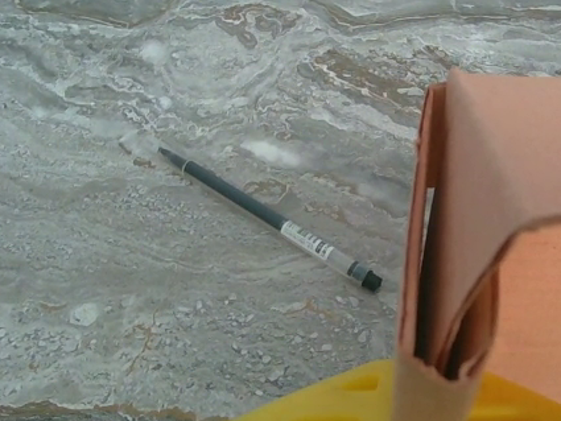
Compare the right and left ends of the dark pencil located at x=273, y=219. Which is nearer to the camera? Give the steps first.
Ends: left x=159, y=147; right x=379, y=286
Axis, right to left (right, down, forward): x=-0.77, y=-0.49, z=0.42
Result: The right end.
